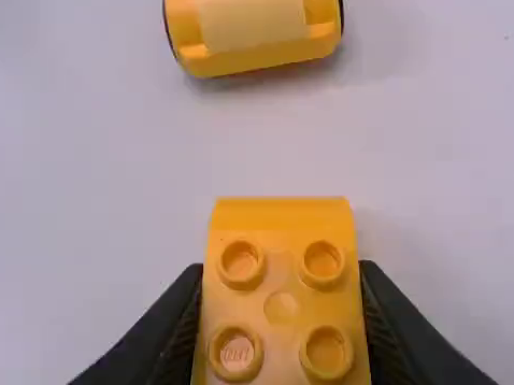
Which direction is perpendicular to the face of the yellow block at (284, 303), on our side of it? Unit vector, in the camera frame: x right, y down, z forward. (-0.09, -0.39, -0.92)
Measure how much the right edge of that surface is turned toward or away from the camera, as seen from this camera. 2 deg toward.
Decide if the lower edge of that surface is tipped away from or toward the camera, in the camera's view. Toward.
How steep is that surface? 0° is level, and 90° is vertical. 8 deg.
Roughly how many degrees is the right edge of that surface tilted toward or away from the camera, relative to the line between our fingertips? 1 deg toward.
